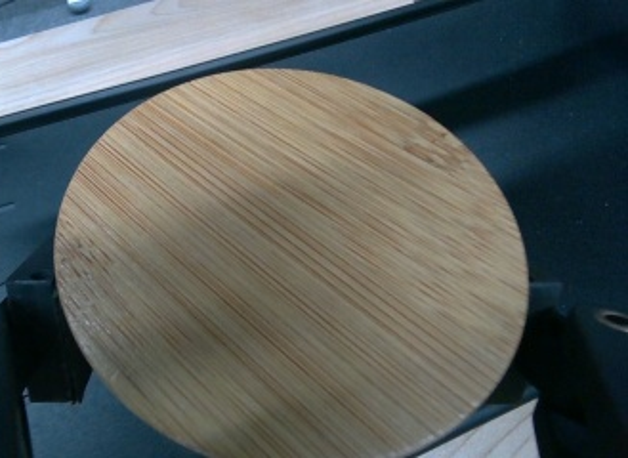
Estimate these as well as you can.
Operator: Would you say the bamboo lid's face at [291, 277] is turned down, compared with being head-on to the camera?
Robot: no
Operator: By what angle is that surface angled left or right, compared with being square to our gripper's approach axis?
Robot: left by 3 deg
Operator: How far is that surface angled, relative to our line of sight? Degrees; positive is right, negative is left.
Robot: 7
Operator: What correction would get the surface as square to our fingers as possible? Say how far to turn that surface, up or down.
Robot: turn it down by 43 deg
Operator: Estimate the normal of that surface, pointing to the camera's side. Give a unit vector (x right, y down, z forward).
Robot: (0.16, -0.43, -0.89)
